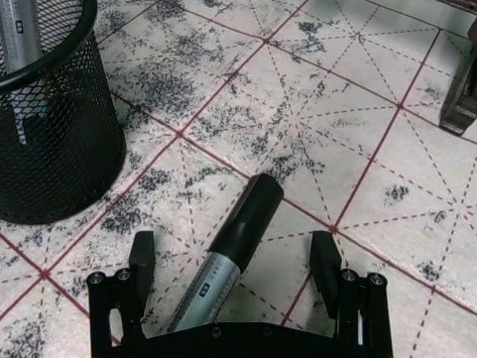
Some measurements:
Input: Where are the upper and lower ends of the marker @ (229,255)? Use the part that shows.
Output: (273,178) and (179,341)
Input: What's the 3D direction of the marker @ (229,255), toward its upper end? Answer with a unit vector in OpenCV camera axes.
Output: x=0.49, y=-0.76, z=0.43
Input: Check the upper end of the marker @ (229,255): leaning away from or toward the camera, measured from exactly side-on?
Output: away
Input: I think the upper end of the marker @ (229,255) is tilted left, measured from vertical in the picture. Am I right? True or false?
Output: false
